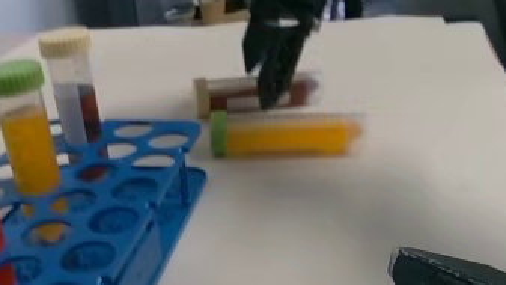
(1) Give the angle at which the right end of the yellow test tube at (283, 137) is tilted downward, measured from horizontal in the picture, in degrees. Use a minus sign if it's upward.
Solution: -1
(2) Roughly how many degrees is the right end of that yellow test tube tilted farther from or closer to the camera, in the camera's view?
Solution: Farther from the camera by 4°
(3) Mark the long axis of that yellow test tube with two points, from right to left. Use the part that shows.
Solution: (360, 136) and (210, 138)
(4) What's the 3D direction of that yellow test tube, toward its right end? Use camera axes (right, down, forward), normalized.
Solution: x=1.00, y=0.00, z=0.02
